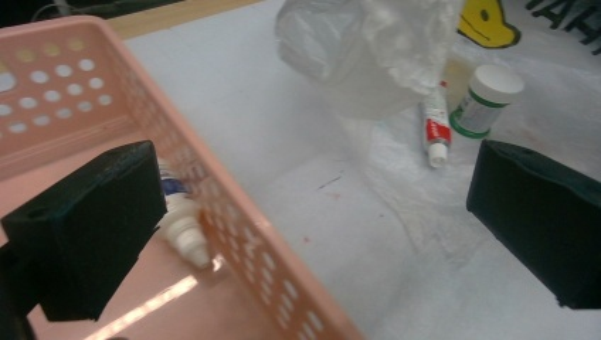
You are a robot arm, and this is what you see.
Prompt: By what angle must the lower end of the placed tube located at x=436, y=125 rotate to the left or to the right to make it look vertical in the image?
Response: Turn it 1 degree to the left.

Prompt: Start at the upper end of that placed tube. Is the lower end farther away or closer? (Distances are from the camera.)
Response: Closer.

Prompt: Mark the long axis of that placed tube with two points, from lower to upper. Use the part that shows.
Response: x=437, y=167 and x=435, y=82

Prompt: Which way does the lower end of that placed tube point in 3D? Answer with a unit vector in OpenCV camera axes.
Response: x=-0.27, y=0.71, z=-0.65

